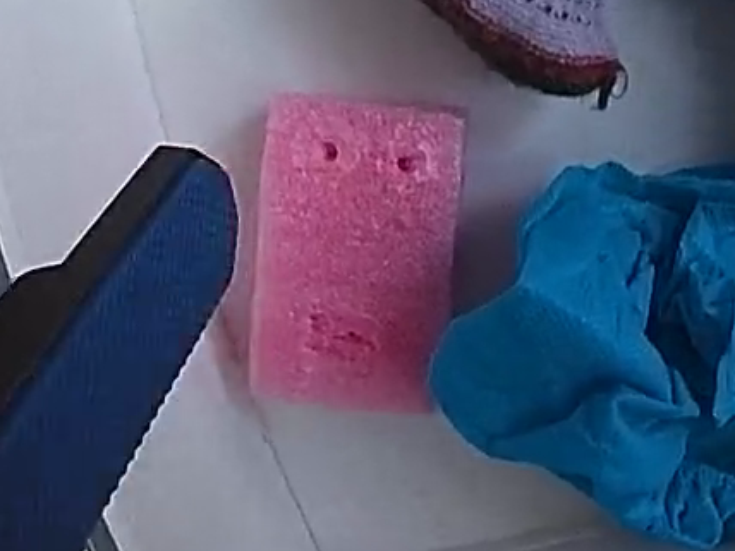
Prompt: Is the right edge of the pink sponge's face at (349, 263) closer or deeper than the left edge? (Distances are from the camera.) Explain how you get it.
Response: Normal (right, down, forward): x=-0.14, y=0.21, z=-0.97
Result: closer

